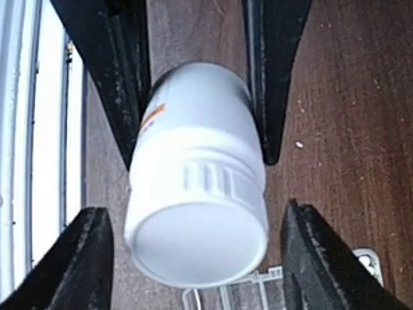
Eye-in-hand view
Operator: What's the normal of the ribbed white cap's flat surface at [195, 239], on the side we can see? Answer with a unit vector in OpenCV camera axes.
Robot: x=0.04, y=0.59, z=-0.81
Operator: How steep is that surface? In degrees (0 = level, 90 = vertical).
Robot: 40°
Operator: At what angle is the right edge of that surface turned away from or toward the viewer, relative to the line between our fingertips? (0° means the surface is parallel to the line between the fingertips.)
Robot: 1° away from the viewer
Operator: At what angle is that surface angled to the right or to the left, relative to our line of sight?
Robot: 2° to the right
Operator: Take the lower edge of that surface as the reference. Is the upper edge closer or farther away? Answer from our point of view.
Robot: closer
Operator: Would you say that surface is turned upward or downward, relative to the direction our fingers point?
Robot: upward
